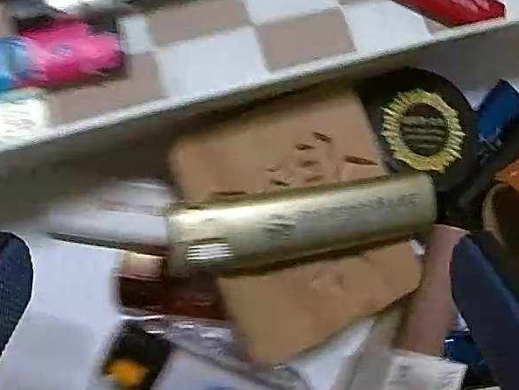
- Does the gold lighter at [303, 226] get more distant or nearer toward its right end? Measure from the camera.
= more distant
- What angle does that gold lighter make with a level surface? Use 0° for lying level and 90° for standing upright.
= 5 deg
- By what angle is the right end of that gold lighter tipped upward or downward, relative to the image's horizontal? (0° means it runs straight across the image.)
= 10 deg up
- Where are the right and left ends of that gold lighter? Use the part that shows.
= [437, 199] and [167, 246]
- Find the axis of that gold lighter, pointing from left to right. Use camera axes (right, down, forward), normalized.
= (0.96, -0.14, 0.23)
